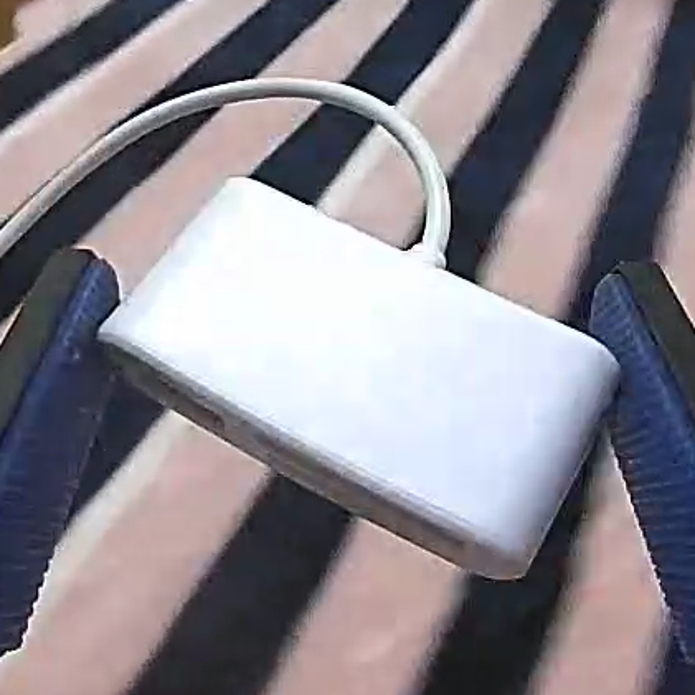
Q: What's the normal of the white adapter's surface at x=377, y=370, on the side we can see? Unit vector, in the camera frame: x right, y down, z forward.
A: x=0.01, y=-0.45, z=-0.89
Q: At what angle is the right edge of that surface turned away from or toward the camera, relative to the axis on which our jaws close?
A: 0 degrees.
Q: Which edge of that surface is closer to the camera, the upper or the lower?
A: The lower edge.
